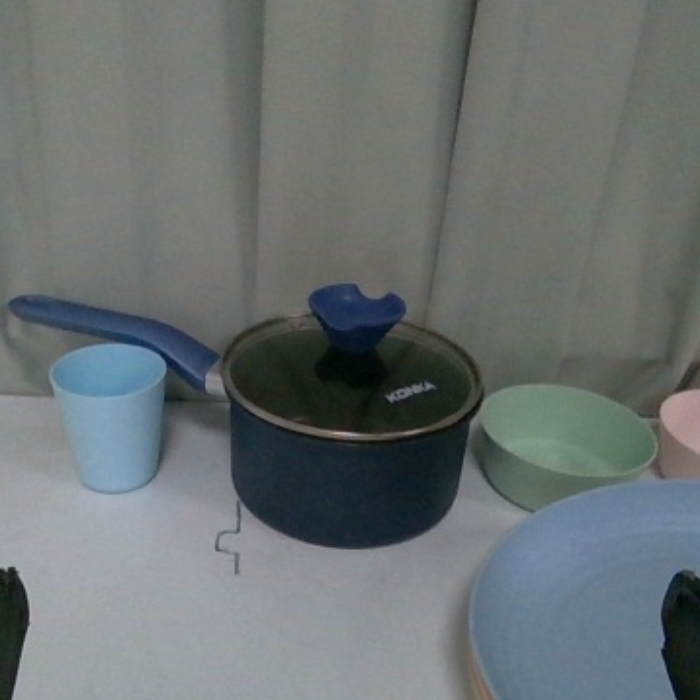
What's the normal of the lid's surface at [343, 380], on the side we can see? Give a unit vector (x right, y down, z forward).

x=0.06, y=-0.88, z=-0.47

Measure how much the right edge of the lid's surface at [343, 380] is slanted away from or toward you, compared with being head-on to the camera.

Away by 7°.

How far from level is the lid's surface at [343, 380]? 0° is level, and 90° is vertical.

2°.

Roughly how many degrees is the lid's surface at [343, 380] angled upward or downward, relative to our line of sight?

Up by 60°.

